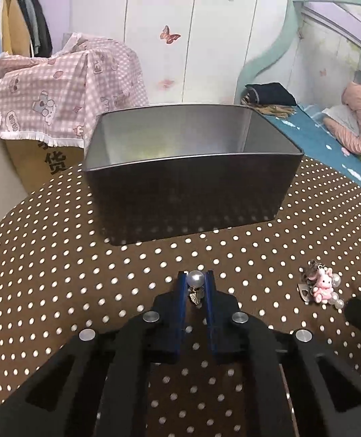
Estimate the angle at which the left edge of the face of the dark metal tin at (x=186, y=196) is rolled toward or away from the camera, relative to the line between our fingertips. 14 deg toward the camera
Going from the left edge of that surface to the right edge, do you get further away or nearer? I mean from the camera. further away
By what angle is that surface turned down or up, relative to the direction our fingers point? 37 deg down
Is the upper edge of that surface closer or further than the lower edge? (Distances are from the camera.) closer
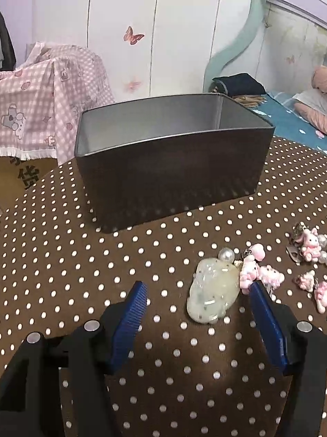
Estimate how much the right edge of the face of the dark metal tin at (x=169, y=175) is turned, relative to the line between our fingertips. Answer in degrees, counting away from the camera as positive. 24
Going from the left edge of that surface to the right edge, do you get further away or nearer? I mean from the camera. further away
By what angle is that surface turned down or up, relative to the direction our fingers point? 38 deg down
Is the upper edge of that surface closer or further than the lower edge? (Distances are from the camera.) closer
